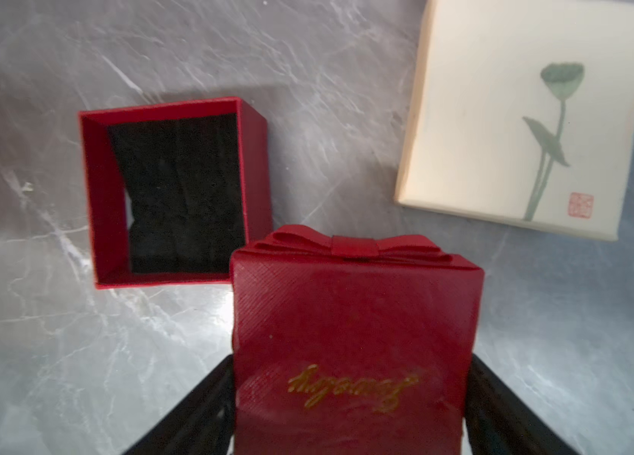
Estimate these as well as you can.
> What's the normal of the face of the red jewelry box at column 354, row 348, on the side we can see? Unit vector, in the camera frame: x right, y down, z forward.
[-0.11, 0.12, -0.99]
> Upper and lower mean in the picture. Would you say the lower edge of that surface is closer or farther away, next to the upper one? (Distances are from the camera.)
farther away
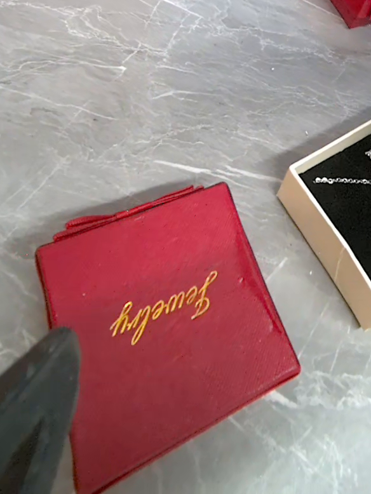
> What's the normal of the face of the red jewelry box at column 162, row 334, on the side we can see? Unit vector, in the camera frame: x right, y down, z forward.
[0.03, -0.31, -0.95]
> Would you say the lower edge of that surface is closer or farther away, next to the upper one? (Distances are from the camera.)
closer
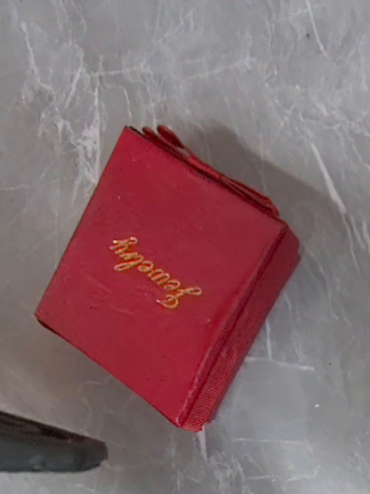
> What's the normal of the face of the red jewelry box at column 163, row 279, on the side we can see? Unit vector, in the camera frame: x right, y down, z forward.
[-0.43, -0.30, -0.85]
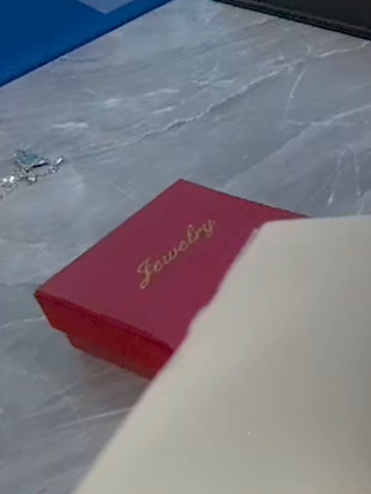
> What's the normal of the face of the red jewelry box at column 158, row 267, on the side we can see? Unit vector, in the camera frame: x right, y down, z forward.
[-0.32, -0.77, -0.54]
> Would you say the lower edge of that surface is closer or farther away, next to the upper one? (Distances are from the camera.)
closer
